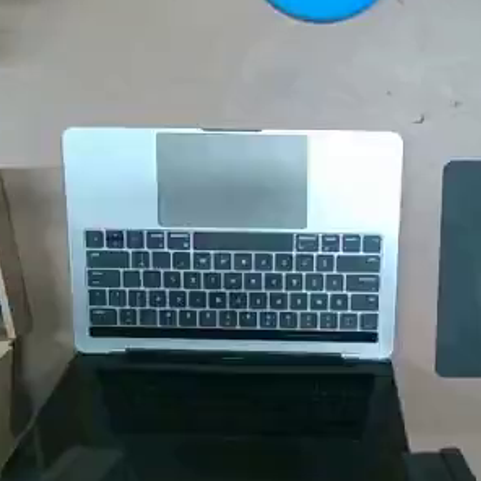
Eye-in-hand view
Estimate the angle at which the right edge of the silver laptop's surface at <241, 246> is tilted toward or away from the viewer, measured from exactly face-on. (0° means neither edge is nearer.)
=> Toward the viewer by 7 degrees.
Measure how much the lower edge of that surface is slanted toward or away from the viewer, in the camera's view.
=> Away from the viewer by 10 degrees.
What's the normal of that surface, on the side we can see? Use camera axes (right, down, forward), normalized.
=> [-0.12, 0.17, -0.98]
